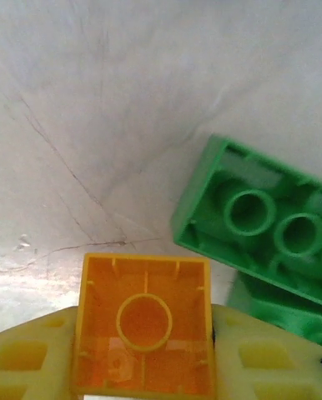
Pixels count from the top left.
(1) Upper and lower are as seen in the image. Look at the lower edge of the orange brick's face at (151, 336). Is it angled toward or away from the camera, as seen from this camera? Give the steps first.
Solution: Normal (right, down, forward): [0.00, -0.54, -0.84]
Result: toward
